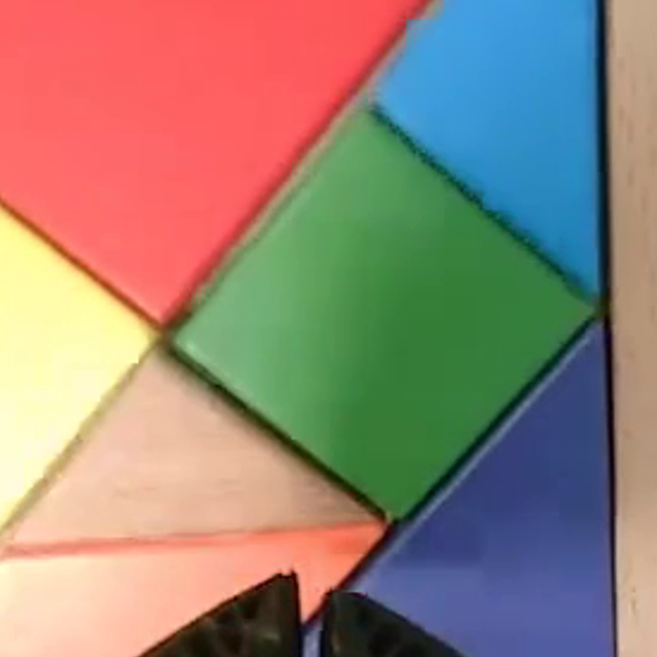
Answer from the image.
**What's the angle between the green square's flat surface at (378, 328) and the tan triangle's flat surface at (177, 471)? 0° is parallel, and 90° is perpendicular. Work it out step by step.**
Normal (right, down, forward): [-0.10, 0.23, -0.97]
Other normal: [-0.07, 0.21, -0.97]
Result: 2 degrees.

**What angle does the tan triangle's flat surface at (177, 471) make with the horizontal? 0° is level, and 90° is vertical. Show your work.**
Normal (right, down, forward): [-0.07, 0.21, -0.97]
Up: [-0.09, 0.23, -0.97]
Result: 2 degrees.

